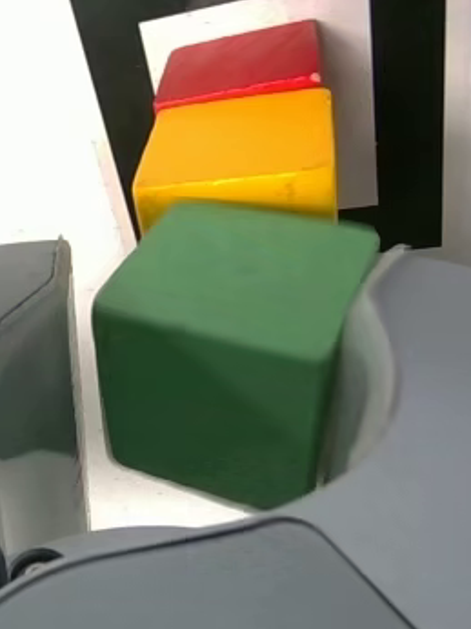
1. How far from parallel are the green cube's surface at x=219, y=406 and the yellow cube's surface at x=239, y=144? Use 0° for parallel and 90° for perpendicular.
77 deg
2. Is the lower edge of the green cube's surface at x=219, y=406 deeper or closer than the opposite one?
deeper
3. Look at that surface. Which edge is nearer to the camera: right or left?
the right edge
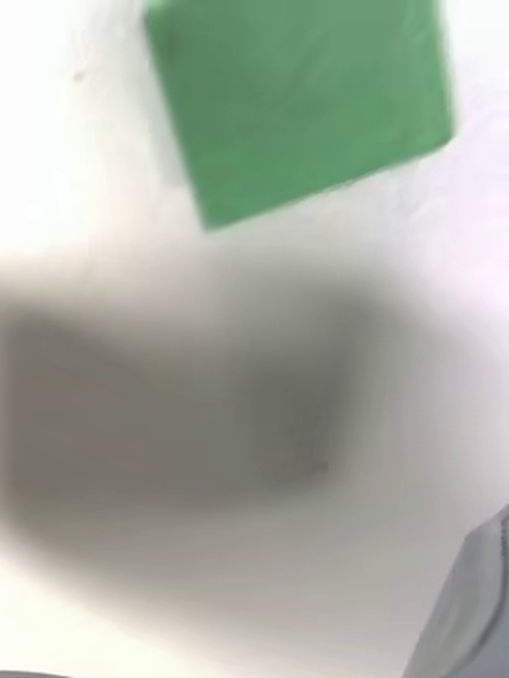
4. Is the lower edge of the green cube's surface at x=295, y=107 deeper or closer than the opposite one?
deeper
